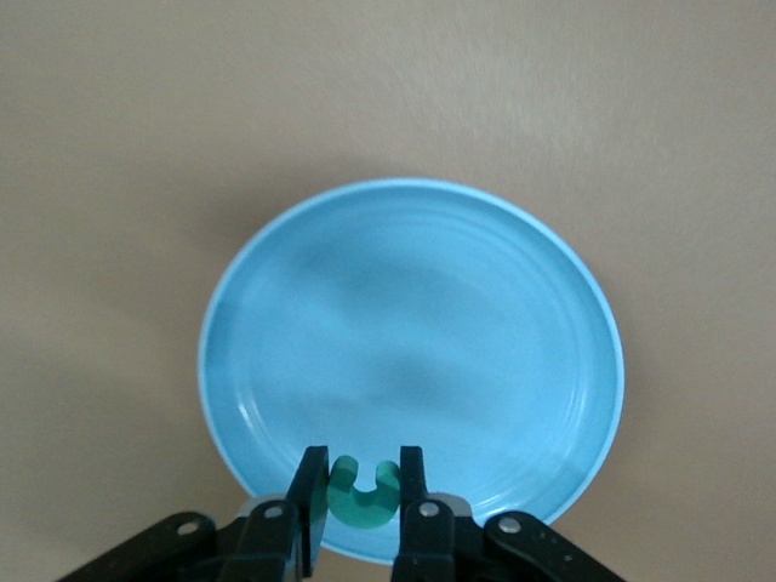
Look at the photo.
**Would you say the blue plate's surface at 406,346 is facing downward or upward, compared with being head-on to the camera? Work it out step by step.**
Normal (right, down, forward): x=-0.06, y=0.27, z=-0.96
Result: down

